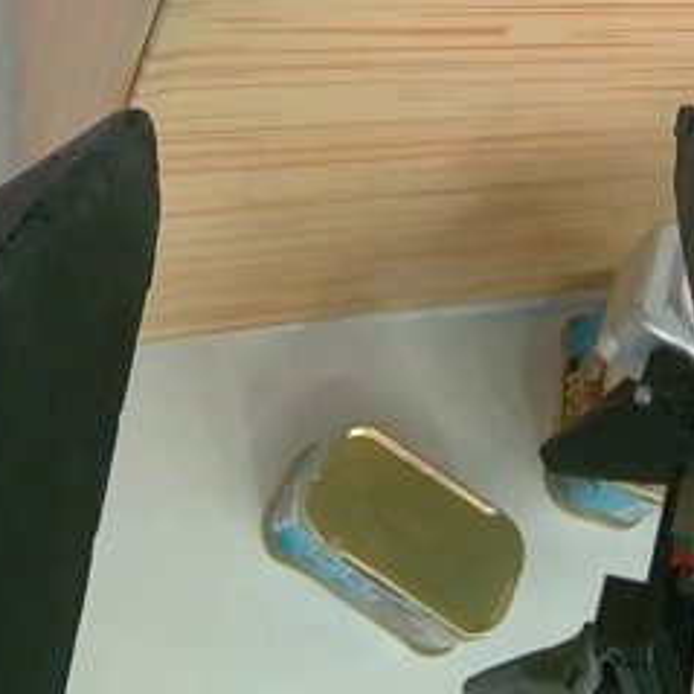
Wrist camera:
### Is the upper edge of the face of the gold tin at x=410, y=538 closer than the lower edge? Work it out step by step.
Normal (right, down, forward): [0.29, -0.28, -0.92]
Result: no

